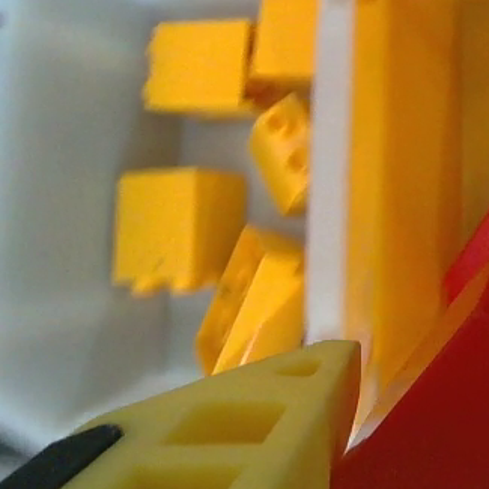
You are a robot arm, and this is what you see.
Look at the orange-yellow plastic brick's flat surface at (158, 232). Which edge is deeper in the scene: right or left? left
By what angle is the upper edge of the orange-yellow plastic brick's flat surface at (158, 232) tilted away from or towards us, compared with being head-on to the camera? towards by 1 deg
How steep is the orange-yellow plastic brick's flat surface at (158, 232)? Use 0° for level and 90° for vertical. 3 deg
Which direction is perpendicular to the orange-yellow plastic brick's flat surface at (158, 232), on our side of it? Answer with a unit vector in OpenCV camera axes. (-0.52, 0.04, -0.85)
